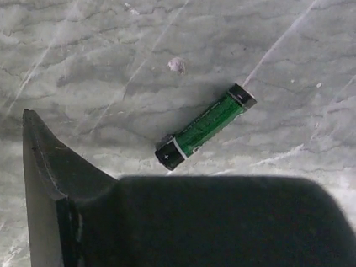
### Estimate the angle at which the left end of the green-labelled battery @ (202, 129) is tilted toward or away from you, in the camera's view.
Away by 7 degrees

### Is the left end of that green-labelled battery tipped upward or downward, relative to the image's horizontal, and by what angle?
Down by 38 degrees

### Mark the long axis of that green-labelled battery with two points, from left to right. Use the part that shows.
(160, 161) and (248, 93)

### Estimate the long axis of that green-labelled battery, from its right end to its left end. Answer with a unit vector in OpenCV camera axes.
[-0.75, 0.64, 0.17]

